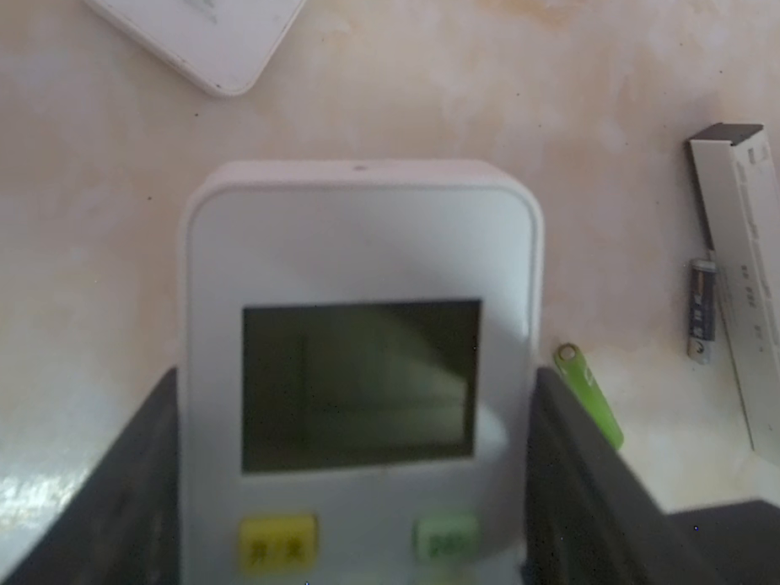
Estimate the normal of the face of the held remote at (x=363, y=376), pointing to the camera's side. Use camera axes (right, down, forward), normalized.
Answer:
x=0.17, y=0.40, z=-0.90
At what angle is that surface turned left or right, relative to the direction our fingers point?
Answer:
Right by 6 degrees
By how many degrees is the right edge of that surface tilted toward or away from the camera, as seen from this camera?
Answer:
Away by 9 degrees
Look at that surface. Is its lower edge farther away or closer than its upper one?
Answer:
Farther away
